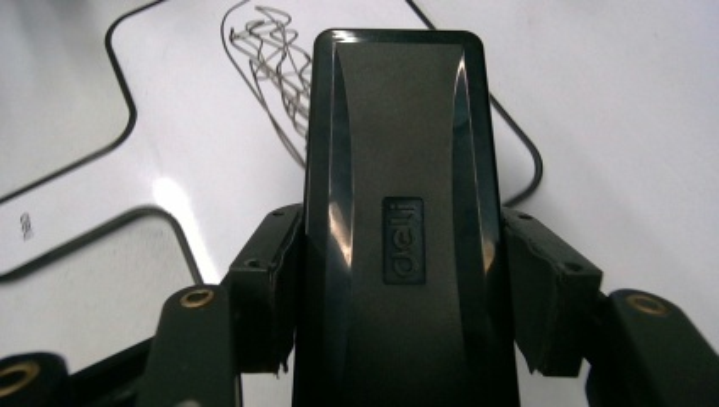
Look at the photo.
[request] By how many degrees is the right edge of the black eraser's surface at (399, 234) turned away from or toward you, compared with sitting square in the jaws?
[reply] 1° toward
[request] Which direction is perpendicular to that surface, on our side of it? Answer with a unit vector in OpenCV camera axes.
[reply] (-0.01, -0.21, -0.98)
